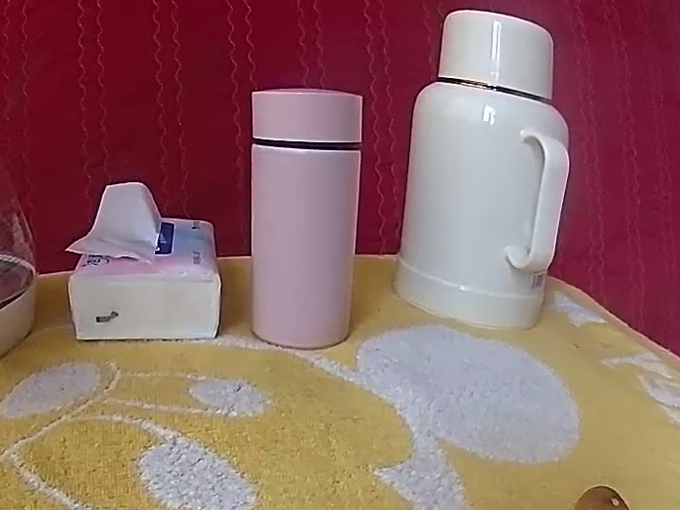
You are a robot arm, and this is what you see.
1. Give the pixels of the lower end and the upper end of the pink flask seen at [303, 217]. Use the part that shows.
[296, 348] and [307, 88]
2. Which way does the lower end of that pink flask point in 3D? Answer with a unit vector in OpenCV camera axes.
x=-0.08, y=0.96, z=0.26
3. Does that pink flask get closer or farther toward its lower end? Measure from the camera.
farther
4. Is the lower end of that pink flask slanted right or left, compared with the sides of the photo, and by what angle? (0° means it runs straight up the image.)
2° left
